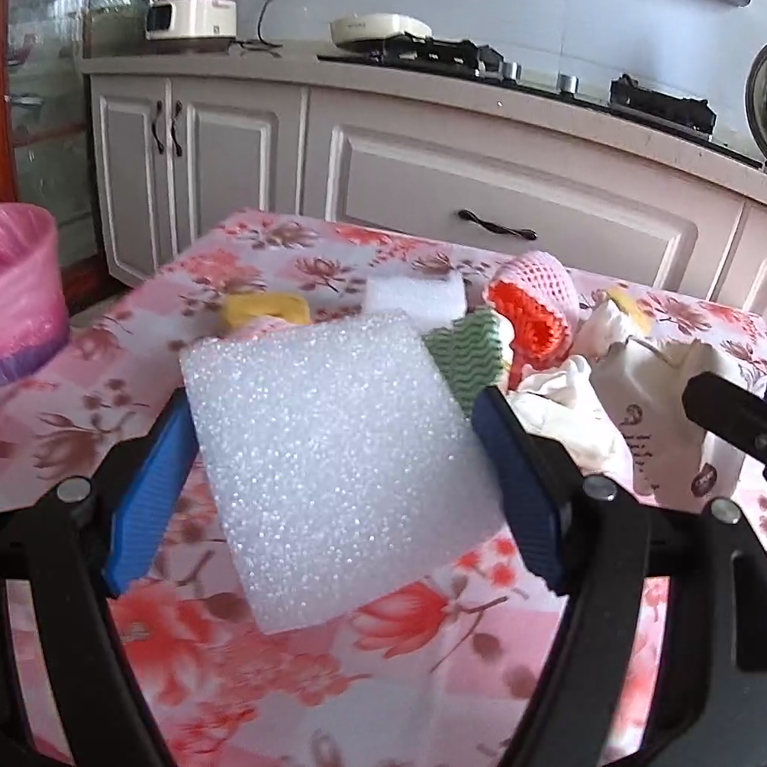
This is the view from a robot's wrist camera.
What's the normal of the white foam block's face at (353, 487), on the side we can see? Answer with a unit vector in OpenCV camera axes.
x=0.31, y=-0.46, z=-0.83

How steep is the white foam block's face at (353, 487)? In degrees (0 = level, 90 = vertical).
22 degrees

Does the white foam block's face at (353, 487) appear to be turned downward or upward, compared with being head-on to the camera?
Up

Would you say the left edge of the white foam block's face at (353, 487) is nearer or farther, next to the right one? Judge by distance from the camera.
Nearer

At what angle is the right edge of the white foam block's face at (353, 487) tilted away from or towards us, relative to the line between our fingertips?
13 degrees away

